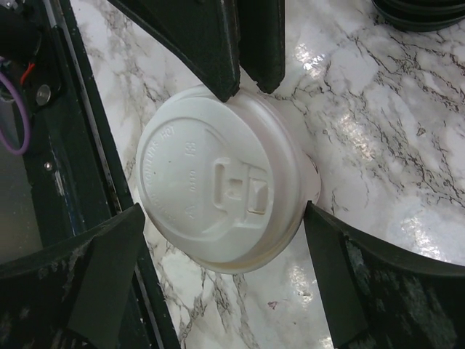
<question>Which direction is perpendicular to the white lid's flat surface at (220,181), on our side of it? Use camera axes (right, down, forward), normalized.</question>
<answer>x=-0.40, y=0.15, z=-0.90</answer>
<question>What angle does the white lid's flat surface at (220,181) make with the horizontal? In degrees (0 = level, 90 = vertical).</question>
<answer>14 deg</answer>
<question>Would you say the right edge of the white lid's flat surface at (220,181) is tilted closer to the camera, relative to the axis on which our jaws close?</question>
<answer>Yes</answer>
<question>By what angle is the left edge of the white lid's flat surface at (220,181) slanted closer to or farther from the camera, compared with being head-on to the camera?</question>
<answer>27 deg farther</answer>
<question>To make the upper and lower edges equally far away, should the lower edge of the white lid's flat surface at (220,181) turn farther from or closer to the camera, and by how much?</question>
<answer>Turn it 11 deg closer to the camera</answer>
